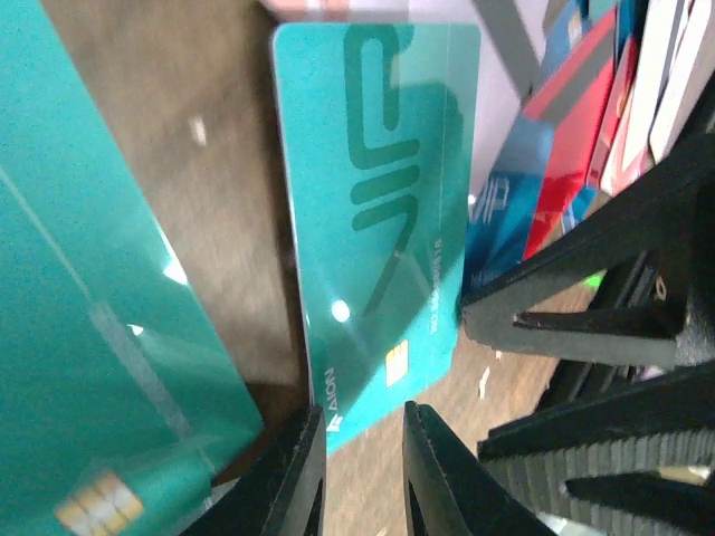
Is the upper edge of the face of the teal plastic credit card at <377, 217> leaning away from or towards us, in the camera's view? towards
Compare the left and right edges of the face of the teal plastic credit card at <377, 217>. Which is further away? the right edge
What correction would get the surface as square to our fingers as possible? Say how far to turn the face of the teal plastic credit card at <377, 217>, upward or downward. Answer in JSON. {"turn": "up", "degrees": 1}
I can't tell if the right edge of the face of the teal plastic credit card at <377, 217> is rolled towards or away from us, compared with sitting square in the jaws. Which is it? away
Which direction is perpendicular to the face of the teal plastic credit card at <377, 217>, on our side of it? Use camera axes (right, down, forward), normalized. (0.69, 0.30, -0.66)
